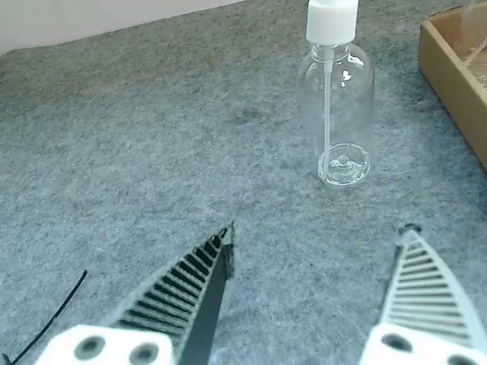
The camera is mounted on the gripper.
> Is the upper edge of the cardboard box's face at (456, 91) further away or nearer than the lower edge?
Nearer
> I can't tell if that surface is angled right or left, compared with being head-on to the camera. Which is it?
Left
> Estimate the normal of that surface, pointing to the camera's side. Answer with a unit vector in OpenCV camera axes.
x=-0.96, y=0.21, z=0.17
